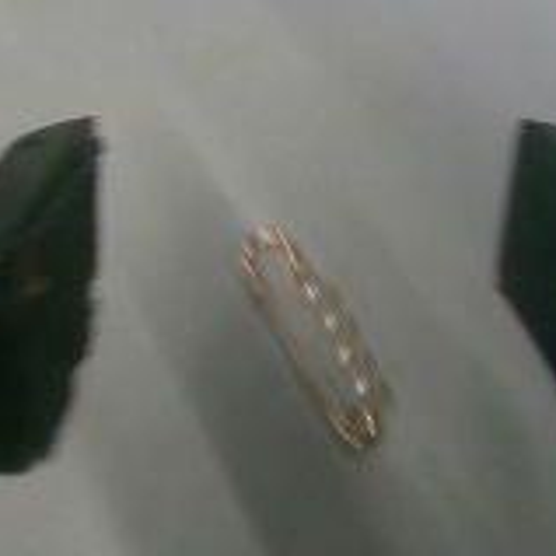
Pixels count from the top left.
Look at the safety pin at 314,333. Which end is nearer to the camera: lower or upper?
Lower.
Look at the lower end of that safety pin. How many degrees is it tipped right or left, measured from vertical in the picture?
32° right.
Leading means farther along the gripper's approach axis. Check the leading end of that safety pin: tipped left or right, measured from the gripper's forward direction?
Left.
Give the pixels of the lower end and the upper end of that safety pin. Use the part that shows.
382,441 and 252,233
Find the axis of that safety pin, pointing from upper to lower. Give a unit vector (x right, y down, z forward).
x=0.50, y=0.80, z=-0.33
